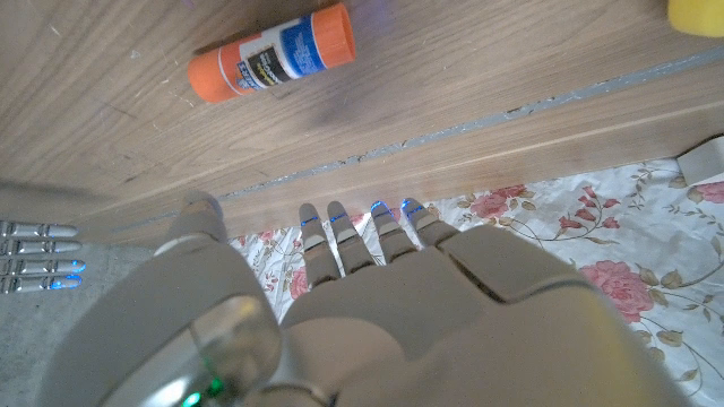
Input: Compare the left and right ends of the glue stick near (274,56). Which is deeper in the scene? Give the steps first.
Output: Ends: right (352,31); left (190,83)
Axis, left to right (right, down, forward): [0.96, -0.12, -0.24]
Result: left
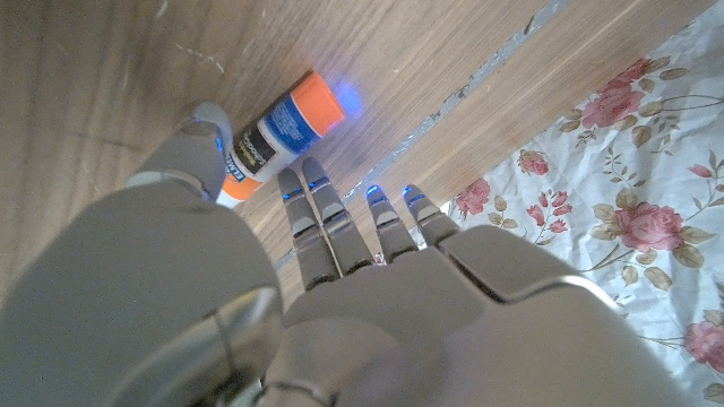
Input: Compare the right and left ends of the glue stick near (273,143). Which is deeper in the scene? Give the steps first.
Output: Ends: right (329,90); left (214,199)
Axis, left to right (right, down, forward): [0.79, -0.58, -0.19]
Result: left
